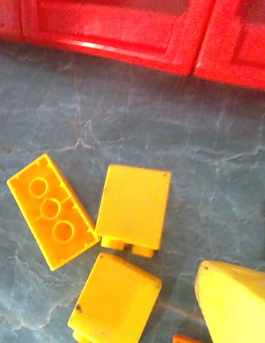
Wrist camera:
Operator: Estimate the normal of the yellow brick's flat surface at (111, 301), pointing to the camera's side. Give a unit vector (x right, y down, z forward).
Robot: x=-0.10, y=-0.27, z=-0.96
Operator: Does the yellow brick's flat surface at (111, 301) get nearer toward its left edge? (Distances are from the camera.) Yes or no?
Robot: no
